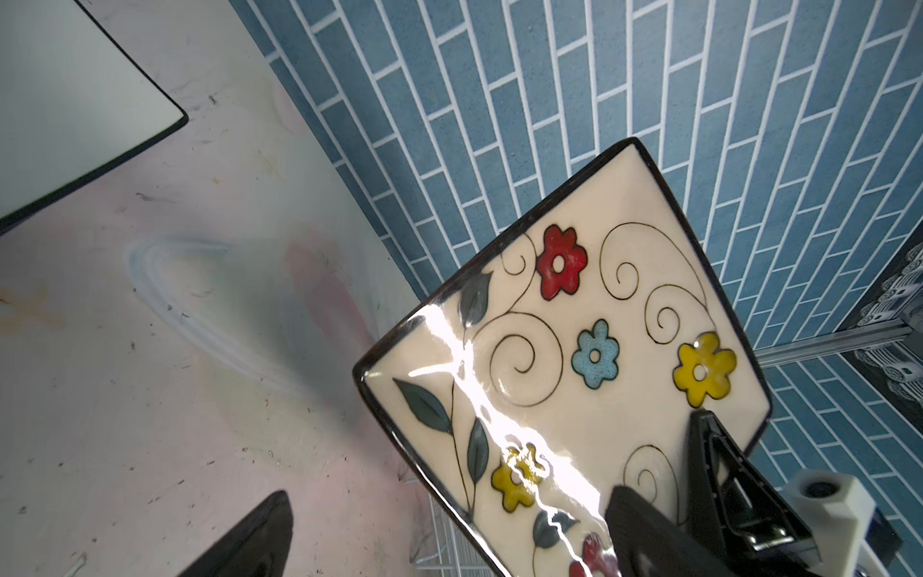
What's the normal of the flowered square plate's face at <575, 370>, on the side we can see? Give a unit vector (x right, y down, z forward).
[0.31, -0.09, -0.95]
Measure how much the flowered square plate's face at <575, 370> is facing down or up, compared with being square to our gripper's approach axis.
up by 28 degrees
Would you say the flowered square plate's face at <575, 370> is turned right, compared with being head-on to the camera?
yes
